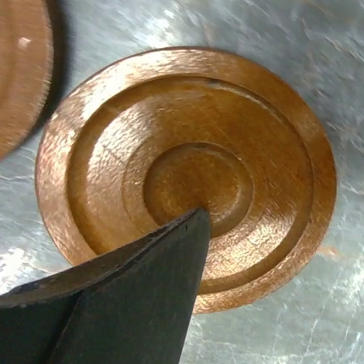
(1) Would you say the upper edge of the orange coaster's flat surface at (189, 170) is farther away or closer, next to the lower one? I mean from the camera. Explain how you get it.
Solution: Normal (right, down, forward): x=-0.12, y=0.35, z=-0.93
Result: closer
